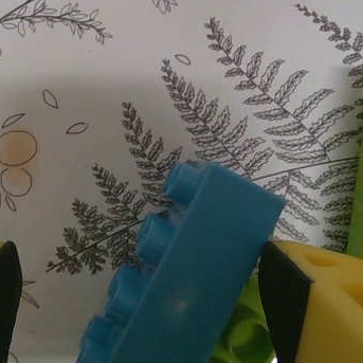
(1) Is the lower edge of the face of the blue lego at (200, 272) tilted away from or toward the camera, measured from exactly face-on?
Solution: Away from the camera
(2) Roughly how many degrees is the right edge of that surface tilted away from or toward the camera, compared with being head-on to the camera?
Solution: Away from the camera by 10 degrees
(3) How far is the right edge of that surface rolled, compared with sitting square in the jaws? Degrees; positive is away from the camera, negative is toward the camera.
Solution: 1
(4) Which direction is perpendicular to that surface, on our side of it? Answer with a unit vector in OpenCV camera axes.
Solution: x=0.12, y=0.10, z=-0.99
